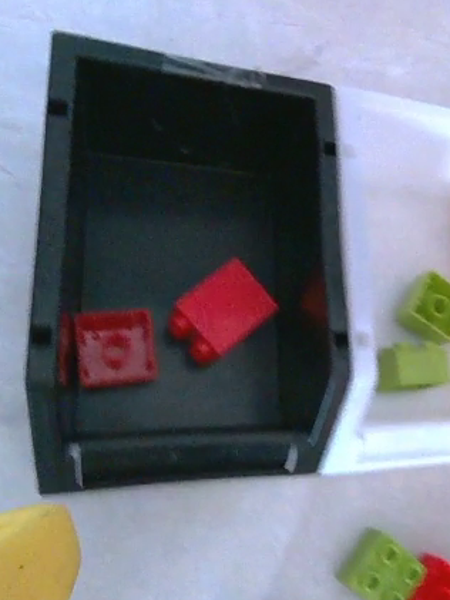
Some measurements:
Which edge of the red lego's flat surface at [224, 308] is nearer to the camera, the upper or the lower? lower
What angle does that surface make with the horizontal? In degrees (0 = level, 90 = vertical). 1 deg
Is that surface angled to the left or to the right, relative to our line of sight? right
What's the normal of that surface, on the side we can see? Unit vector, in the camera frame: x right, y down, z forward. x=0.16, y=-0.25, z=-0.95
